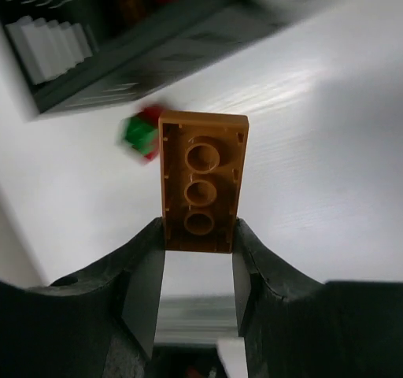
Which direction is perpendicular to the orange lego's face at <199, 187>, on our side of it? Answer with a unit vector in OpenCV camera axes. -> x=-0.08, y=0.50, z=-0.86
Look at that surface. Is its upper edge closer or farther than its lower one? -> closer
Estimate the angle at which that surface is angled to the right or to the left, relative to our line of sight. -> left by 6 degrees
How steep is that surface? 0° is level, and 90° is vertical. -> 25 degrees
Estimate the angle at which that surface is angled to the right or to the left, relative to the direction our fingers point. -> left by 3 degrees
